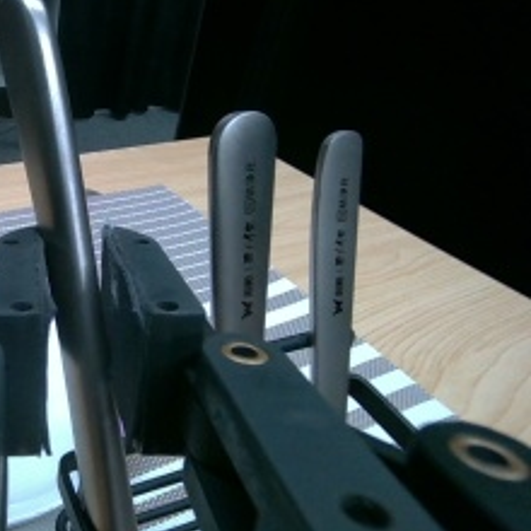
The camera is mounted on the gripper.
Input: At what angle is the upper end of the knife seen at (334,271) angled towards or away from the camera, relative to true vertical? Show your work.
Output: Ends: upper (339,132); lower (329,411)
Axis, lower to upper (right, down, forward): x=0.01, y=-0.95, z=-0.30
Up: x=0.31, y=-0.80, z=-0.51
Result: 10 deg away
